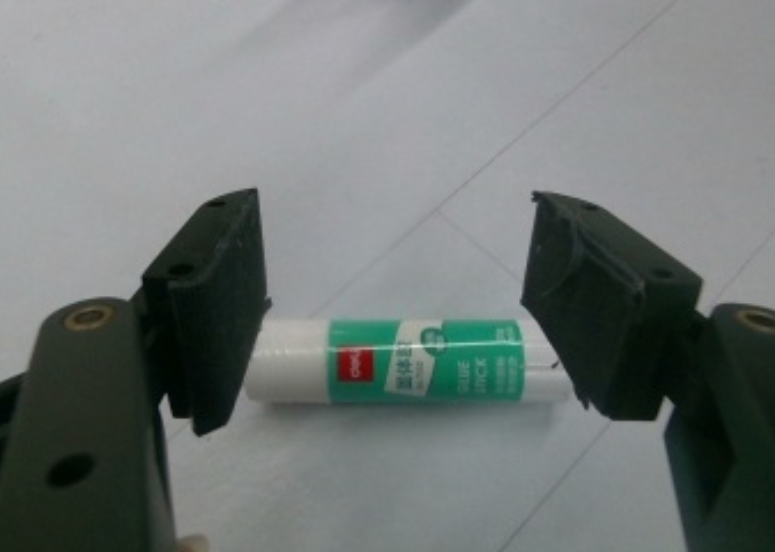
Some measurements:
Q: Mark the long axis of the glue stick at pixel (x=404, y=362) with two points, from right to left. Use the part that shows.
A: (x=570, y=363) and (x=246, y=360)
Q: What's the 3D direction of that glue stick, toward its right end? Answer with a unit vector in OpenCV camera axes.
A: [1.00, 0.00, -0.02]
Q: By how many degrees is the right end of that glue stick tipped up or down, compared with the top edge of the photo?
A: 1° down
